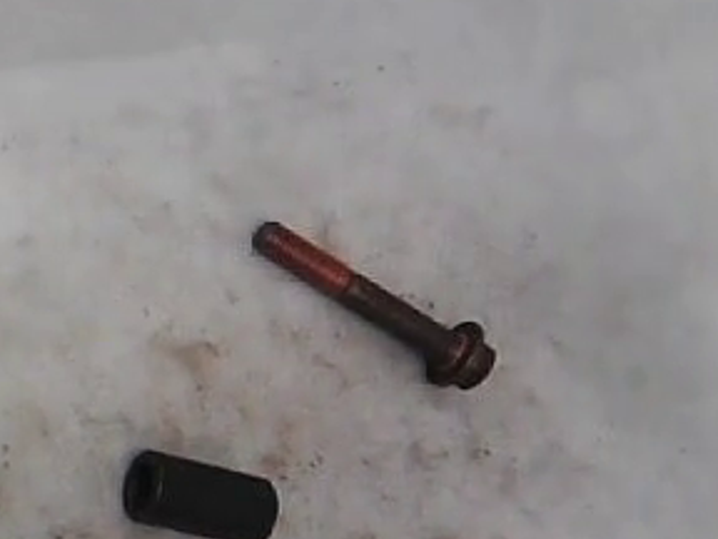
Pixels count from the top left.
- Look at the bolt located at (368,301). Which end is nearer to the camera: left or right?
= left
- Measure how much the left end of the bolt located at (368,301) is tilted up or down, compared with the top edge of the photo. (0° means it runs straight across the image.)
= up by 32°
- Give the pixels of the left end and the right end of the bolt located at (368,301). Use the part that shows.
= (257,230) and (486,375)
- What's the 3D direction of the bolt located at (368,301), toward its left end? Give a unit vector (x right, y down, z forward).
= x=-0.76, y=-0.52, z=-0.38
